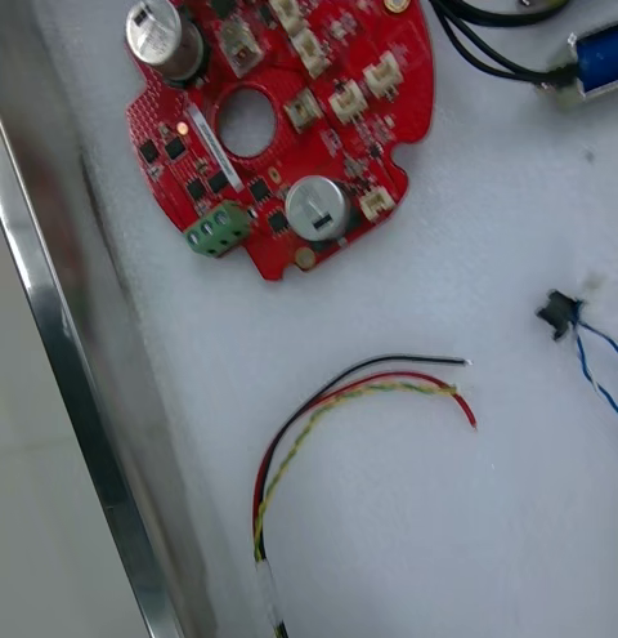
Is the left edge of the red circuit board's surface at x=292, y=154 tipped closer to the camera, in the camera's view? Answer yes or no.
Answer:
No
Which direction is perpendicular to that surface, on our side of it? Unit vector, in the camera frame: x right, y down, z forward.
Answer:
x=-0.20, y=0.14, z=-0.97
